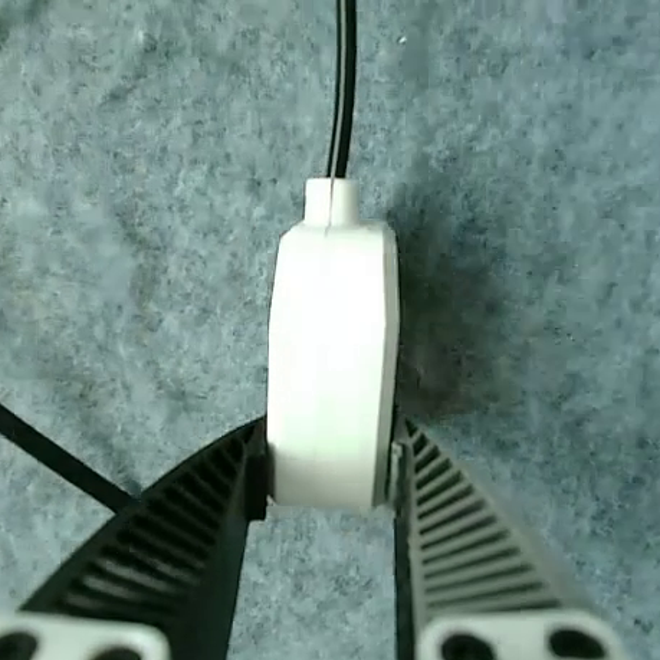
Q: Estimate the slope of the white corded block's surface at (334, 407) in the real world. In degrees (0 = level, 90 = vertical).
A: 3 degrees.
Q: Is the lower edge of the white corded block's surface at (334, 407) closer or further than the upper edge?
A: Further.
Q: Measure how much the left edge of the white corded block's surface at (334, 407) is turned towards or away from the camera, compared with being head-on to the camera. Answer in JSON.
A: {"direction": "away", "degrees": 7}
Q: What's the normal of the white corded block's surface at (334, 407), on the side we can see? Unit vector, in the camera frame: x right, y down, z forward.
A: [-0.12, 0.20, -0.97]
